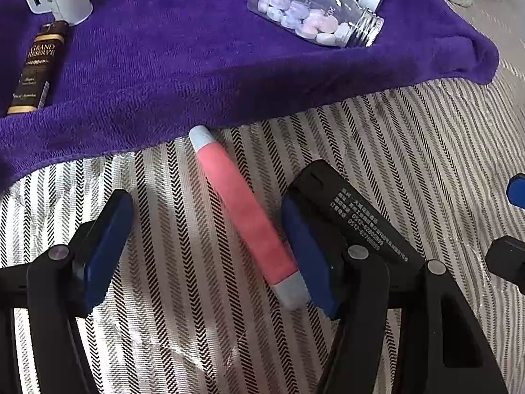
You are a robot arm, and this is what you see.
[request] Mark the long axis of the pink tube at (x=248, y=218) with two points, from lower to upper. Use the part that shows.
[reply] (x=302, y=307) and (x=195, y=127)
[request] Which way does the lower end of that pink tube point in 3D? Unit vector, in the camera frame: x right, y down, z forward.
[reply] [0.52, 0.84, -0.13]
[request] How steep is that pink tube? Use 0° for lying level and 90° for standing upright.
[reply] 2 deg
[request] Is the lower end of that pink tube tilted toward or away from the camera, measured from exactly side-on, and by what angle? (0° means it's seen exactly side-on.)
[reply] toward by 6 deg
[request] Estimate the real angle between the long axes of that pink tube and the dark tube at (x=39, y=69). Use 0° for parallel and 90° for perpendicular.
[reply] 25 deg
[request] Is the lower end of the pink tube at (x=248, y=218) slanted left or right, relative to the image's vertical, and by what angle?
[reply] right by 31 deg
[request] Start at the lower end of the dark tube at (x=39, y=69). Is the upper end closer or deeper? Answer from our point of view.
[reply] deeper
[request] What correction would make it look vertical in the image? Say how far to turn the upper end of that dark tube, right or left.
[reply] turn it left by 20 deg
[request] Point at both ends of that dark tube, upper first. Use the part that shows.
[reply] (x=59, y=19) and (x=22, y=121)
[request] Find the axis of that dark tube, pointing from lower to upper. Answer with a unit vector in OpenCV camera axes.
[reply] [-0.12, -0.96, 0.24]
